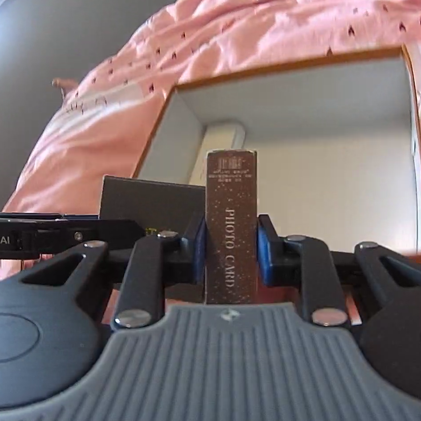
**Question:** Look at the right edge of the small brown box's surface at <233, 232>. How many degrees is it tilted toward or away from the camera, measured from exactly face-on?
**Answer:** 4° toward

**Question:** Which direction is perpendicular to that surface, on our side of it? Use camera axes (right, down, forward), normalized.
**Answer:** (-0.13, -0.01, -0.99)

